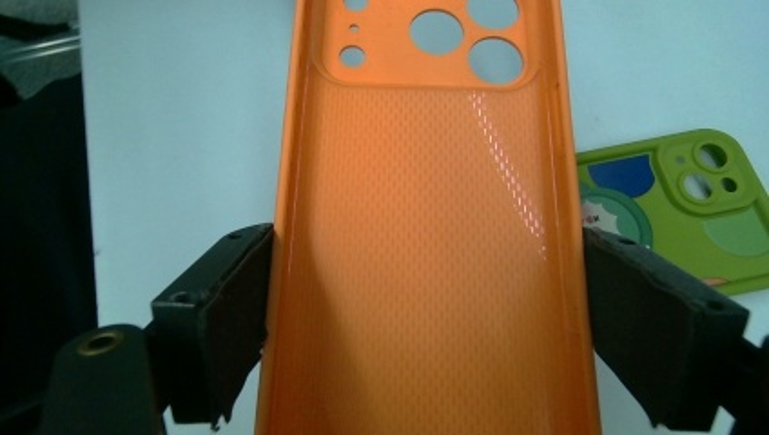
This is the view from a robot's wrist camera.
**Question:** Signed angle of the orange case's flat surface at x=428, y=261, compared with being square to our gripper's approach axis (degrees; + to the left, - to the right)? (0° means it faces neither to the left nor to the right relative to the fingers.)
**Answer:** 2

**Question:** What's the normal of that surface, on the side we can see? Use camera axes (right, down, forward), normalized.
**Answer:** (-0.02, -0.21, -0.98)

